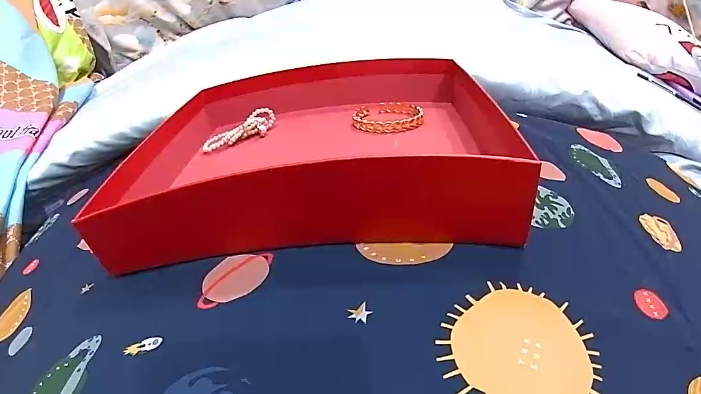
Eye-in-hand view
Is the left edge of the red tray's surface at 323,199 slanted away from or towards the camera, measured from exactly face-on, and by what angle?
Away from the camera by 6 deg
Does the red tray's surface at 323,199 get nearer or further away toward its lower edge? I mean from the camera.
Further away
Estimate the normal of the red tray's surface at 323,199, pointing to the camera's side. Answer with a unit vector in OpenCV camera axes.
x=-0.05, y=0.55, z=-0.84
